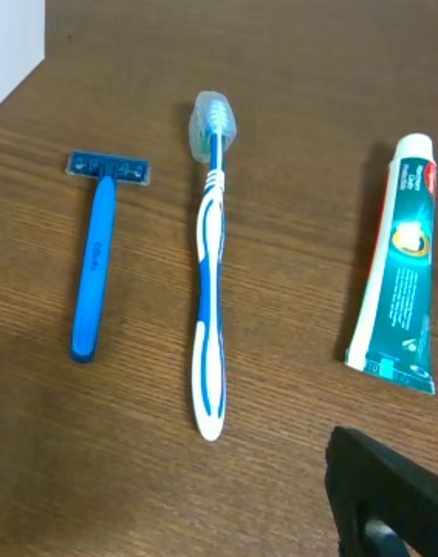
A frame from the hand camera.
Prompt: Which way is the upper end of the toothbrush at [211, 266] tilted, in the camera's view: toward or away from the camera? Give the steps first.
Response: Ends: upper [213, 91]; lower [207, 439]
Axis, lower to upper (right, down, forward): (0.01, -0.86, 0.51)
Result: away from the camera

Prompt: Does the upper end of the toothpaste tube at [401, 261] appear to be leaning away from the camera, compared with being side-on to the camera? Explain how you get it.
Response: Ends: upper [418, 133]; lower [383, 384]
Axis, lower to upper (right, down, forward): (0.26, -0.82, 0.52)
Result: yes

